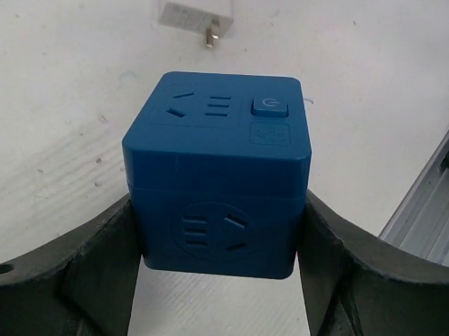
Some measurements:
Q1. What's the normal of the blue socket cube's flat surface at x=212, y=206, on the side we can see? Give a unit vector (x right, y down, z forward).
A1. (-0.11, 0.58, -0.81)

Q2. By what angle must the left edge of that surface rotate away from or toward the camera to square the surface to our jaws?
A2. turn it 5 deg toward the camera

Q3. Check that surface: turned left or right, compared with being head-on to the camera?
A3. left

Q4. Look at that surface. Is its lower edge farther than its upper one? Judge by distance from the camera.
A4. yes

